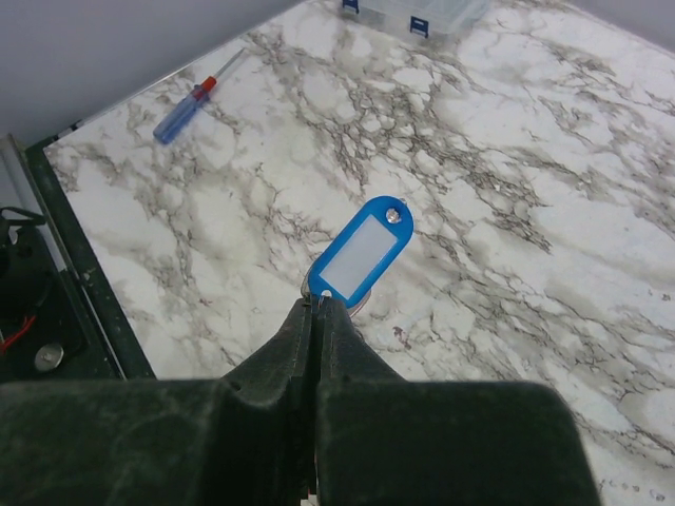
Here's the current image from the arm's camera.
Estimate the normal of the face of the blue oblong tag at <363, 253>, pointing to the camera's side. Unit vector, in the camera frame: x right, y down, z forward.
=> x=0.16, y=-0.12, z=-0.98
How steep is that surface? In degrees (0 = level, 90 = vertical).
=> 27 deg
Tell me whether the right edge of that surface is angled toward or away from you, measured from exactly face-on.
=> away from me
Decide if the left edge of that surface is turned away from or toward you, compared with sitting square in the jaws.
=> toward me
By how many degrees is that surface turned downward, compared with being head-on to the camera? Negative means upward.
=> -7
